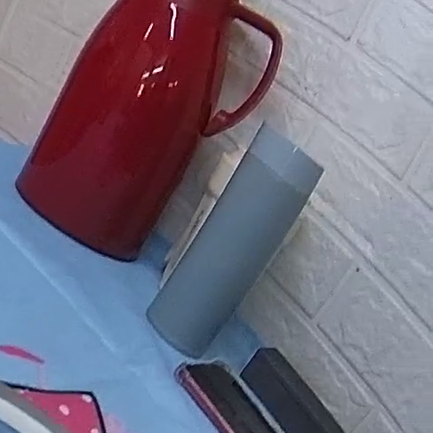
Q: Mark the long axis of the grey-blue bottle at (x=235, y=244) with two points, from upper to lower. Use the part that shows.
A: (x=291, y=141) and (x=171, y=345)
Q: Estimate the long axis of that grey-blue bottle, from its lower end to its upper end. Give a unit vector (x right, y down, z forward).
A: [0.53, -0.83, -0.16]
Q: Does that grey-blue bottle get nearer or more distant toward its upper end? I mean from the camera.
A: nearer
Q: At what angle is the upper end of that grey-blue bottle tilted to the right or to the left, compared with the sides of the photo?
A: 30° to the right
